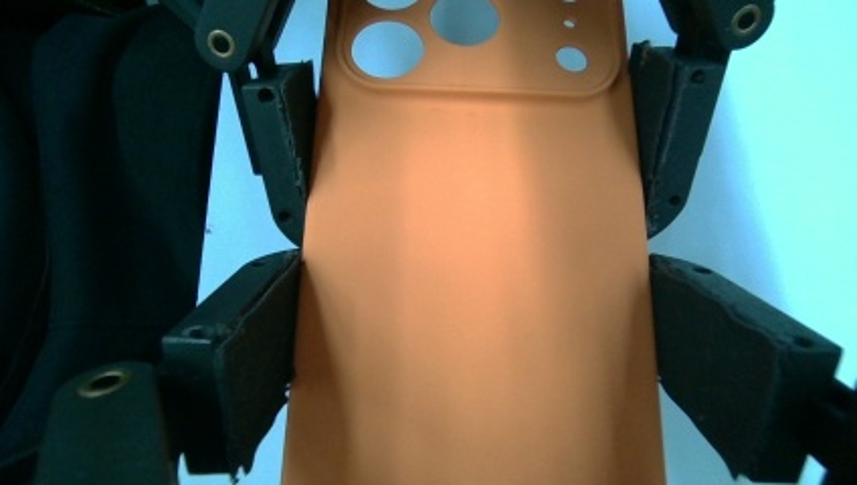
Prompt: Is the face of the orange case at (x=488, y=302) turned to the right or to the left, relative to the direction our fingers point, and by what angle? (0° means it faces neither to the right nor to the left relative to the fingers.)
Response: 1 deg to the right

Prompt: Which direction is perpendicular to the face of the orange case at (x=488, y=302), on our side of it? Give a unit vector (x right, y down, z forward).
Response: (0.01, -0.18, -0.98)

